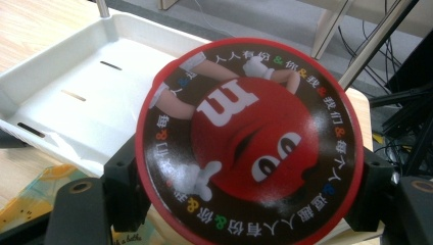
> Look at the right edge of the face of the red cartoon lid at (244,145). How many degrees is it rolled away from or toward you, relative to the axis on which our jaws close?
0 deg
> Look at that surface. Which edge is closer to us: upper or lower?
lower
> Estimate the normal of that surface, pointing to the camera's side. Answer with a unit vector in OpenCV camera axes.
(0.02, -0.30, -0.95)
